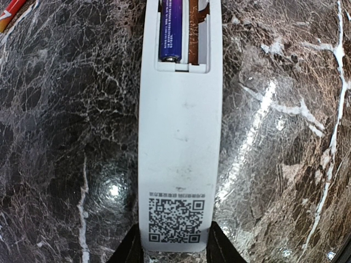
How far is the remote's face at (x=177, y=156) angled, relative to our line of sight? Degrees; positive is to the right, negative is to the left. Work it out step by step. Normal (right, down, forward): x=0.02, y=0.07, z=-1.00
Result: 2
